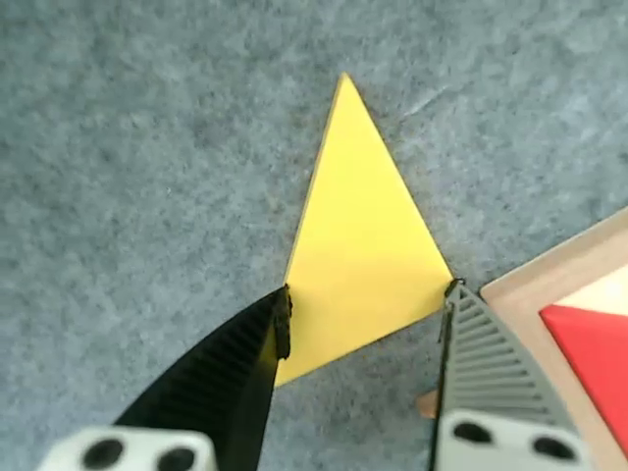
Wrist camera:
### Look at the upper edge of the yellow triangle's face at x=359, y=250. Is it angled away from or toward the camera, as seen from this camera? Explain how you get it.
Normal (right, down, forward): (-0.07, 0.38, -0.92)
Result: Toward the camera.

